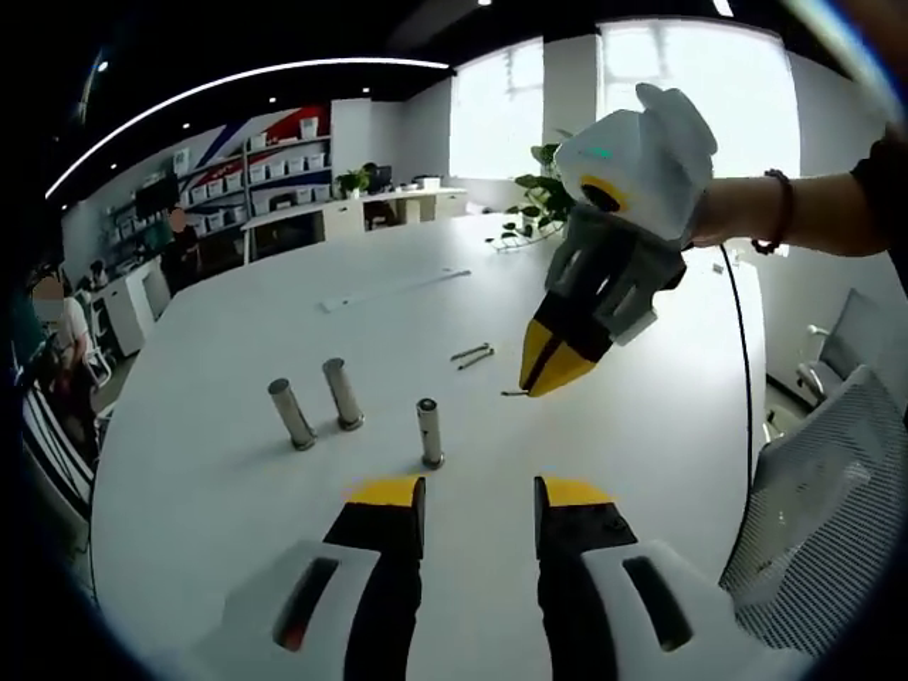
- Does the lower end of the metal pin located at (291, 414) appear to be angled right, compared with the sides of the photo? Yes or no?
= Yes
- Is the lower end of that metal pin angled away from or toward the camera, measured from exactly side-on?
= Away from the camera
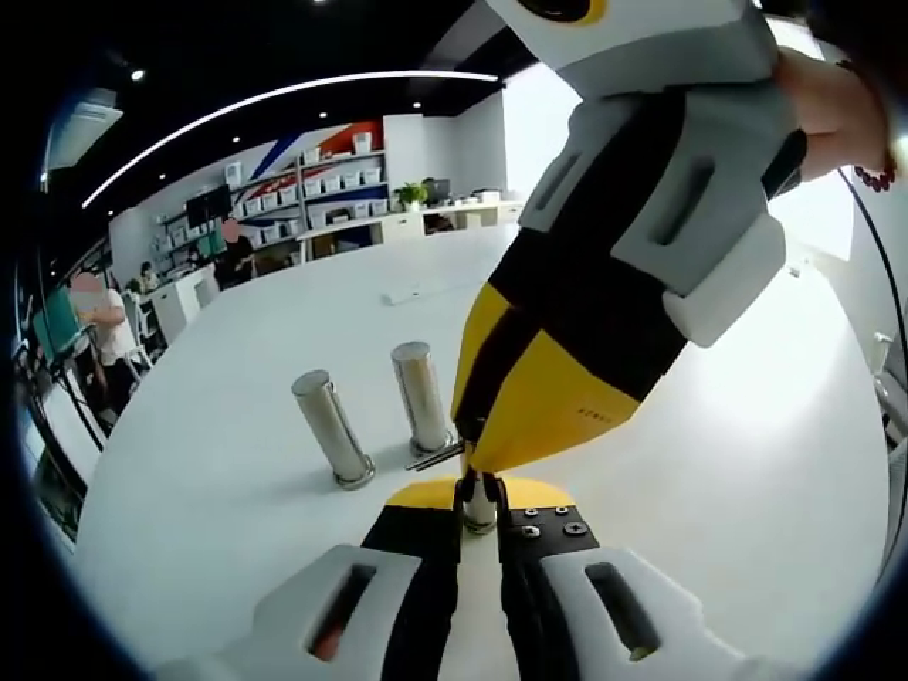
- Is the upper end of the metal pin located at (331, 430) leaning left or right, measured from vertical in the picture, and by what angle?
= Left by 28°
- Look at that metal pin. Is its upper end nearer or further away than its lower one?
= Nearer
